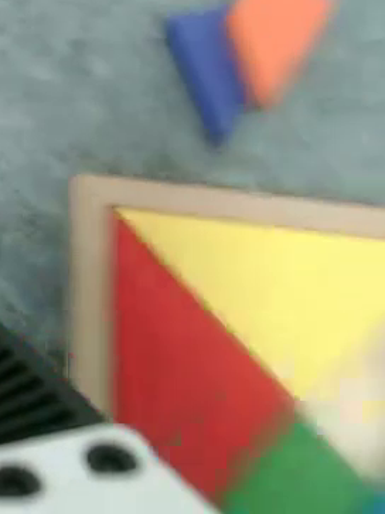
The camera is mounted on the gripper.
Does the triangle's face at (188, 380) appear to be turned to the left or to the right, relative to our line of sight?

right

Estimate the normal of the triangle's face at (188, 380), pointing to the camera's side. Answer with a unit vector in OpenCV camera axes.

(0.44, -0.17, -0.88)

